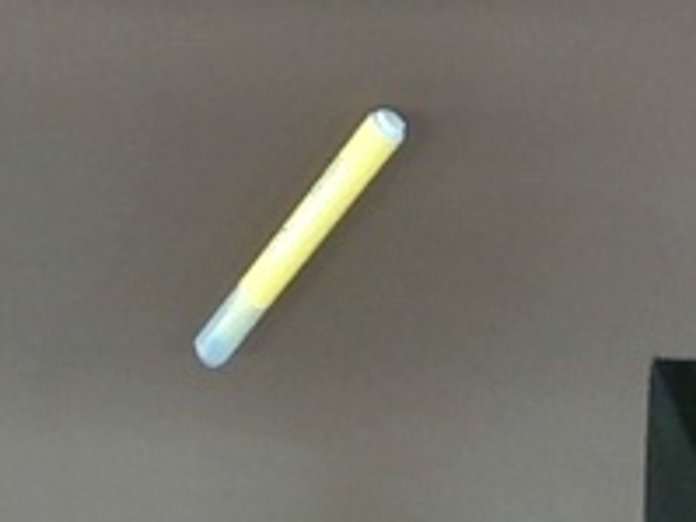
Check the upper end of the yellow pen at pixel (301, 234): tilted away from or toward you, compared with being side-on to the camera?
toward
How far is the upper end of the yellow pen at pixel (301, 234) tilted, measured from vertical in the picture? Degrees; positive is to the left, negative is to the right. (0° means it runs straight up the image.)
-38
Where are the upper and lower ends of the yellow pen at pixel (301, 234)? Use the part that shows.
(395, 112) and (202, 360)
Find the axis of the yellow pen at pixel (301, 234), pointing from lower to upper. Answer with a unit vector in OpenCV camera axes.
(0.56, -0.67, -0.49)
